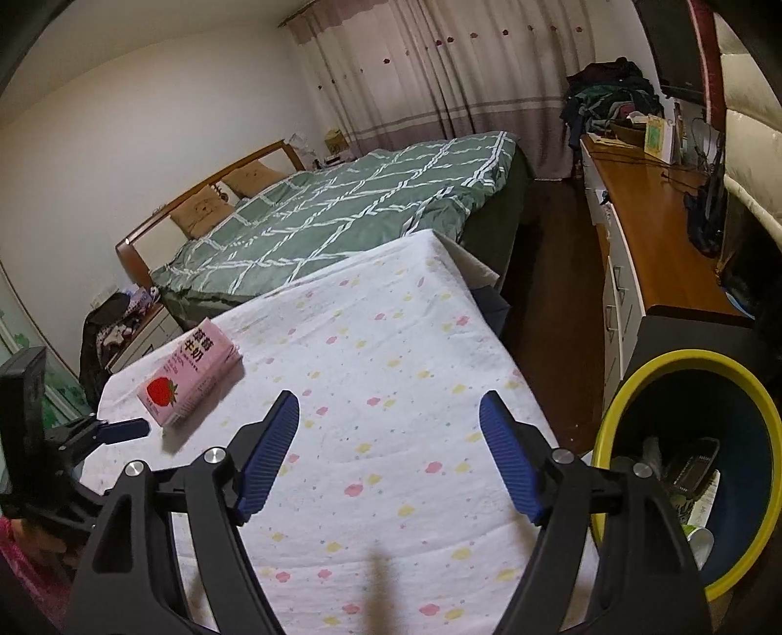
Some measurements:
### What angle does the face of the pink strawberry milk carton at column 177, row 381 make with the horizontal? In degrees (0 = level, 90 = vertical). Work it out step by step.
Normal (right, down, forward): [0.37, -0.47, -0.80]
Up: [-0.32, -0.71, -0.62]
Result: 44°

